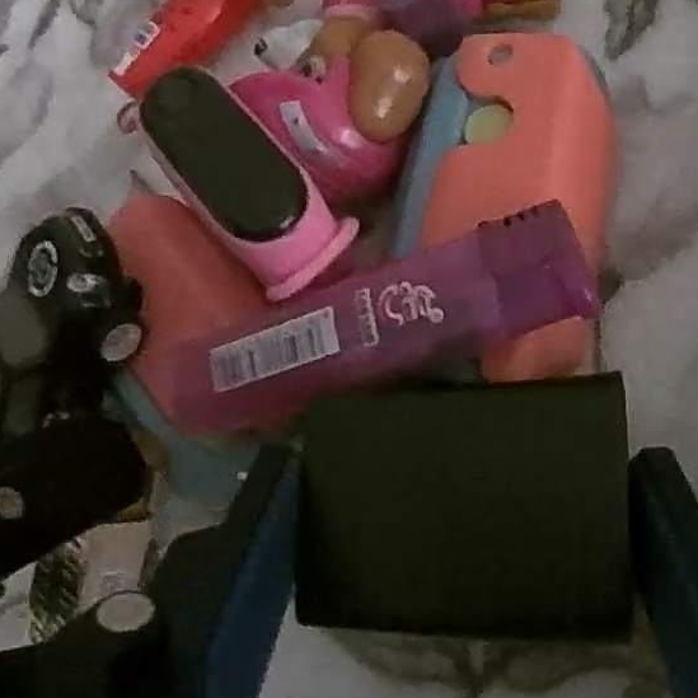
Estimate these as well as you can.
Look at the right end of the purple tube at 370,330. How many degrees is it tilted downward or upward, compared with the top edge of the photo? Up by 20 degrees
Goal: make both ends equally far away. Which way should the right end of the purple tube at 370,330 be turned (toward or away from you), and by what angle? Turn it away from me by 23 degrees
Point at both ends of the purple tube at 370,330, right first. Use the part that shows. 585,252 and 156,406
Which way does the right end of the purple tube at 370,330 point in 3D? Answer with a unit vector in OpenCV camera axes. (0.87, -0.31, -0.39)
